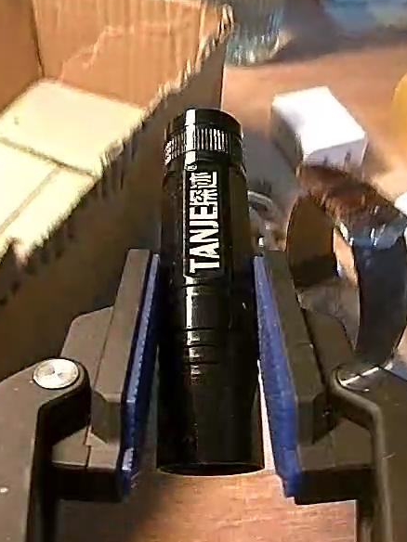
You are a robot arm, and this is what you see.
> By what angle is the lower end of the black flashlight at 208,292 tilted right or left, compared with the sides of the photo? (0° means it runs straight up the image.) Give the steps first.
Ends: lower 208,476; upper 207,106
Result: 0 degrees.
